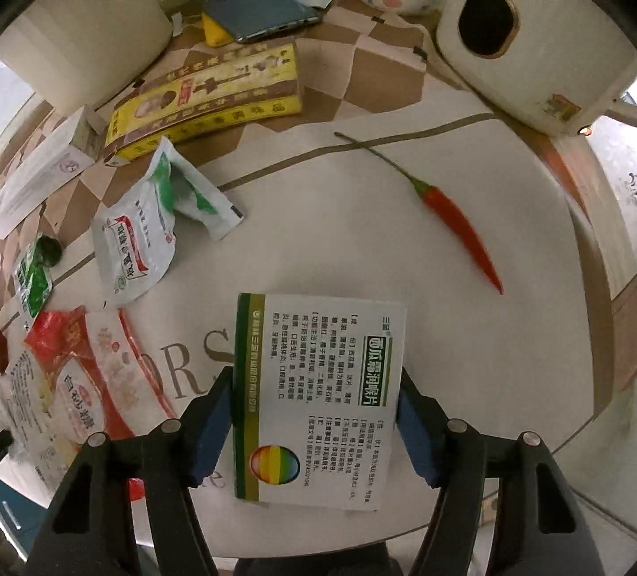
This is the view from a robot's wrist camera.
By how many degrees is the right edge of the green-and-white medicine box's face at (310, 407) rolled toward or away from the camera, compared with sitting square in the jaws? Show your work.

Normal (right, down, forward): (-0.03, -0.14, -0.99)
Line between the fingertips: (1.00, 0.00, 0.02)
Result: toward by 3°

